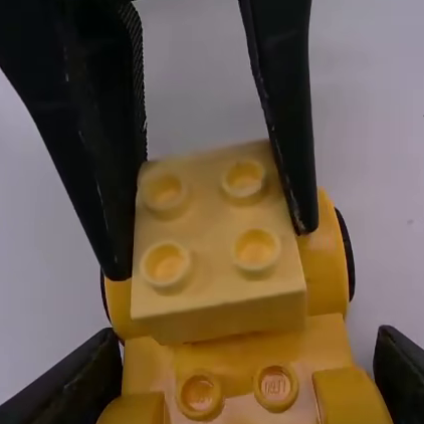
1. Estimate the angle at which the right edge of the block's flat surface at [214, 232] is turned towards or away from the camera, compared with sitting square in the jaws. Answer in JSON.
{"direction": "towards", "degrees": 4}
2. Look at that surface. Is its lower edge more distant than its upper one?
no
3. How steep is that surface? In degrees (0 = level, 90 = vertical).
5 degrees
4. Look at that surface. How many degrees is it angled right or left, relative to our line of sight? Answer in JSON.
{"direction": "left", "degrees": 10}
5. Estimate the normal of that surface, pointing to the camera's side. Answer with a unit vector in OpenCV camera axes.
(-0.17, -0.48, -0.86)
